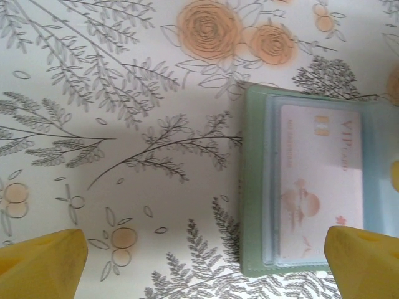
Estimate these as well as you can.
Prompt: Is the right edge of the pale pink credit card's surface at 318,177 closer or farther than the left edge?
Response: farther

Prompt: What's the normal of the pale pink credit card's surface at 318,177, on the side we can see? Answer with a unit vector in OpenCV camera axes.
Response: x=0.19, y=-0.14, z=-0.97

